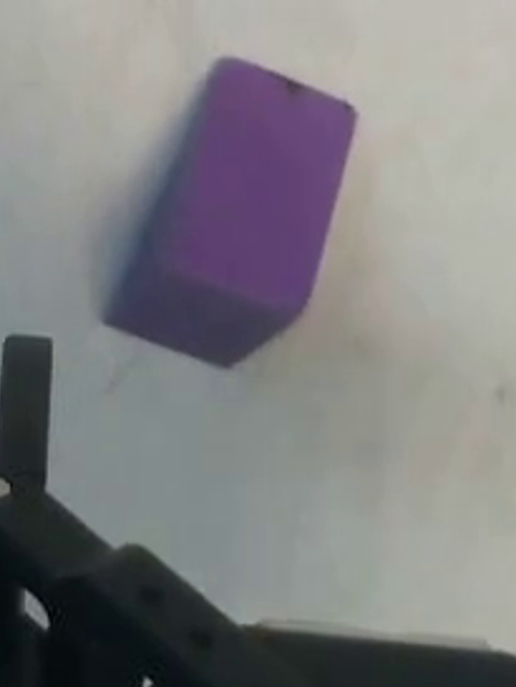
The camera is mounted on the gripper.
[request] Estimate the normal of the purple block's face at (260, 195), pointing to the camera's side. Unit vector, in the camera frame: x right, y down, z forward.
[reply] (0.28, -0.21, -0.94)
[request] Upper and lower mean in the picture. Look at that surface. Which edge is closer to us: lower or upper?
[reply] Lower
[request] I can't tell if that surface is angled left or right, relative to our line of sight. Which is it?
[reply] Right
